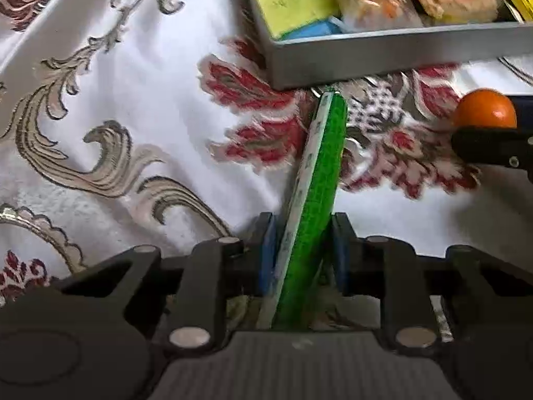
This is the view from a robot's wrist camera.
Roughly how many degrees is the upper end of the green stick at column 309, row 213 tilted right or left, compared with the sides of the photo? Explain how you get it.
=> Ends: upper column 335, row 92; lower column 282, row 333
Result: right by 12°
